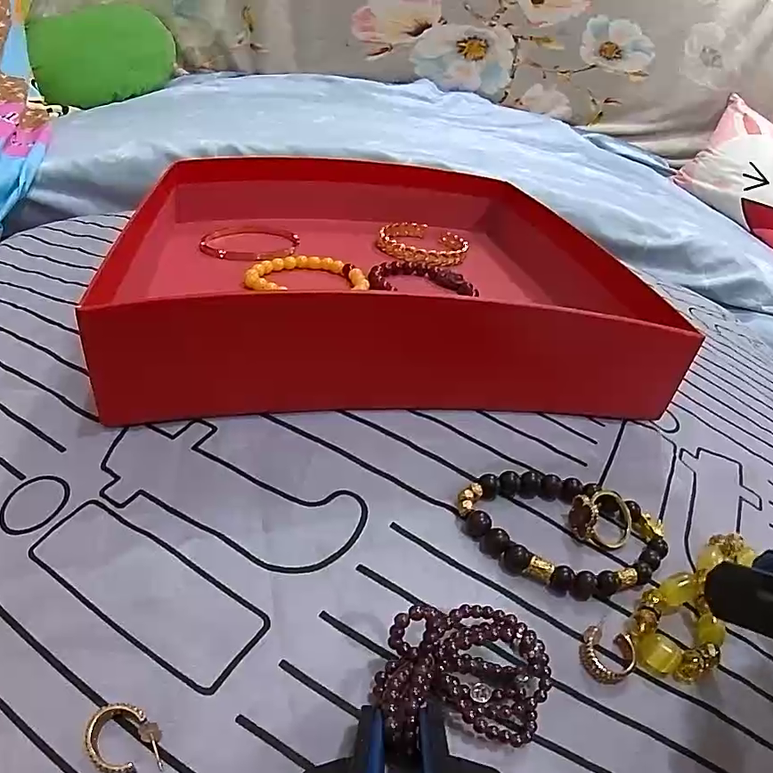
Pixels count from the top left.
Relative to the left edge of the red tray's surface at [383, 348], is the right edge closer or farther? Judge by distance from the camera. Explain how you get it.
Normal (right, down, forward): (0.19, 0.61, -0.77)
Result: farther
